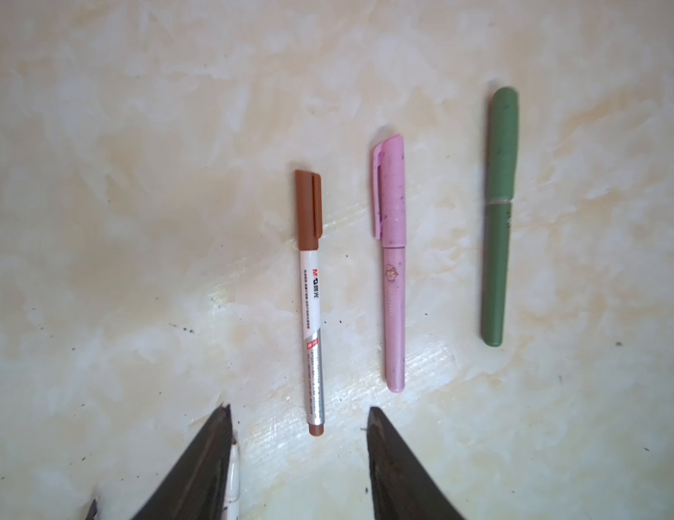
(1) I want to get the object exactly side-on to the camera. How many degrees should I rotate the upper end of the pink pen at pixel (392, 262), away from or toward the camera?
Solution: Turn it 8 deg away from the camera.
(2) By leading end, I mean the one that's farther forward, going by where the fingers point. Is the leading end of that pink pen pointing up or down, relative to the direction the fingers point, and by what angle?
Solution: 68 deg up.
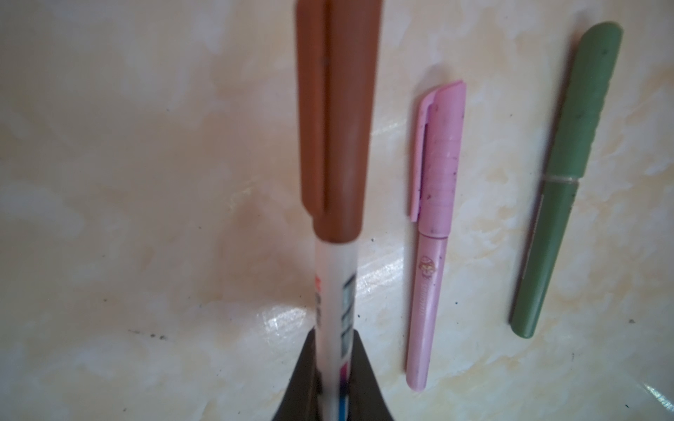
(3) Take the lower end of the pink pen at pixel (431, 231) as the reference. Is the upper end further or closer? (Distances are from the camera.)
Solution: Closer.
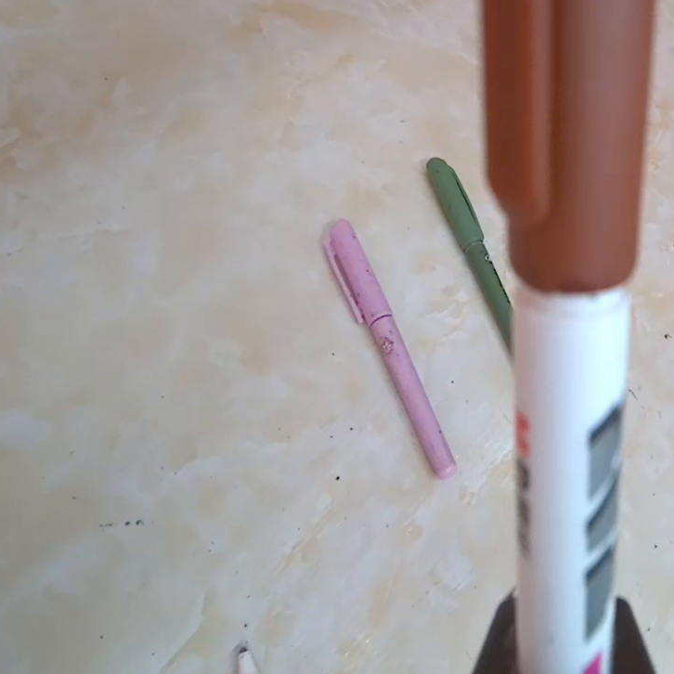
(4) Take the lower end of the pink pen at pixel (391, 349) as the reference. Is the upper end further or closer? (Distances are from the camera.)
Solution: Further.
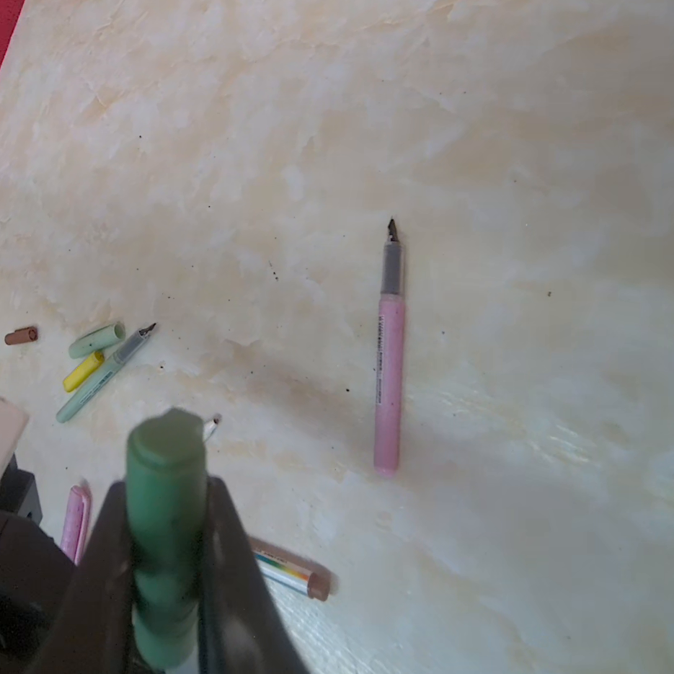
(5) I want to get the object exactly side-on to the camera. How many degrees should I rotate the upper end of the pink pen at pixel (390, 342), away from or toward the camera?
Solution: Turn it 6 deg toward the camera.
